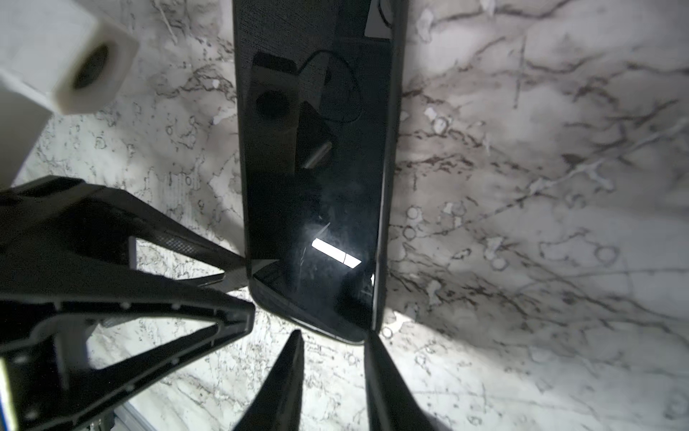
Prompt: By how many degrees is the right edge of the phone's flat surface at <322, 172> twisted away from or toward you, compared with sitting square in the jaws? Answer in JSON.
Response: {"direction": "toward", "degrees": 22}

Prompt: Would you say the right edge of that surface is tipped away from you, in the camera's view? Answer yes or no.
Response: No.

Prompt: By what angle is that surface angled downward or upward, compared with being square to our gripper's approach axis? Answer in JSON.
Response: {"direction": "up", "degrees": 15}

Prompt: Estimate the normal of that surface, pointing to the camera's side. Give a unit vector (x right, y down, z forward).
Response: [-0.32, 0.22, -0.92]

